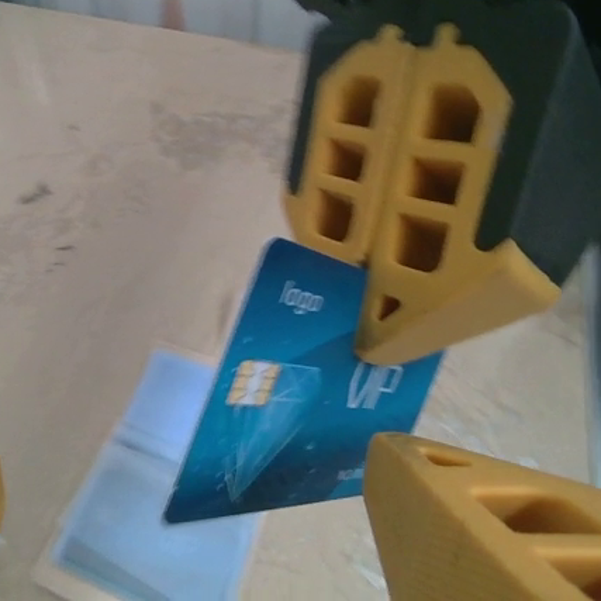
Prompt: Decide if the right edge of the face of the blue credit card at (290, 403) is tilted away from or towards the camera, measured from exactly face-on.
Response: away

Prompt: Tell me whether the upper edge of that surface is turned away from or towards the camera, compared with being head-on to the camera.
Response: towards

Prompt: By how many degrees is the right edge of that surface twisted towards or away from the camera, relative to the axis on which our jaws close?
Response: away by 37°

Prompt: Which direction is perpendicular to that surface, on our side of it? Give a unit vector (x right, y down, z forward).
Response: (0.75, 0.30, -0.59)

